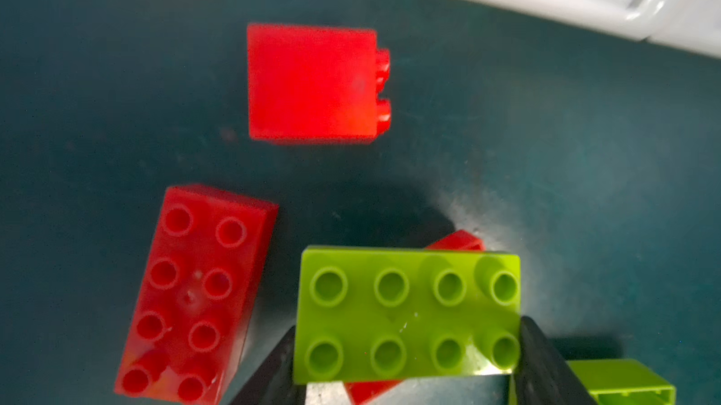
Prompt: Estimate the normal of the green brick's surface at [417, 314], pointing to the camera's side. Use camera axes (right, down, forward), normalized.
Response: x=0.01, y=0.00, z=-1.00

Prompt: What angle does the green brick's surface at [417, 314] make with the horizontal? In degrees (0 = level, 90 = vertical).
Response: 8°

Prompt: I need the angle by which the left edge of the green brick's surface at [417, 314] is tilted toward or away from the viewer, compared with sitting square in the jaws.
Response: toward by 8°

